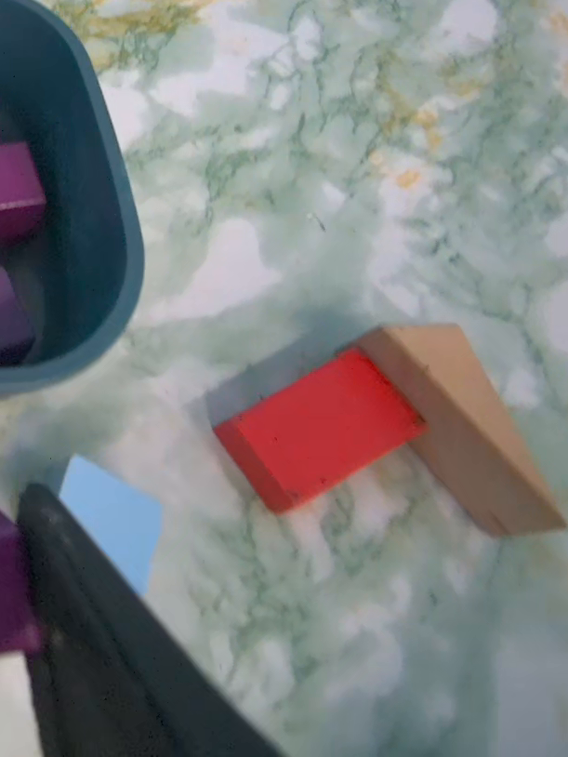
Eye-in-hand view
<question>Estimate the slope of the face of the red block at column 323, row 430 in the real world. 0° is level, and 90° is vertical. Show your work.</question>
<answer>Normal (right, down, forward): [0.51, -0.31, -0.81]
Up: [0.49, -0.33, -0.80]
Result: 2°</answer>
